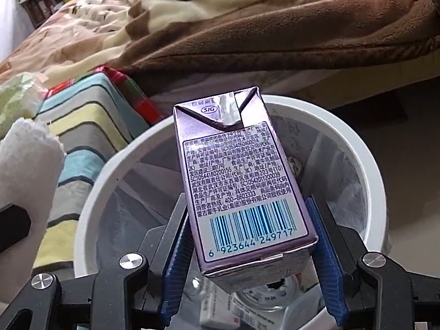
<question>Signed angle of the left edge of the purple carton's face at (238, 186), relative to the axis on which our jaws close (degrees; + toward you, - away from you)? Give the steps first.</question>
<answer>Normal (right, down, forward): [-0.15, -0.50, -0.85]
Line between the fingertips: [1.00, 0.01, -0.09]
Result: -5</answer>
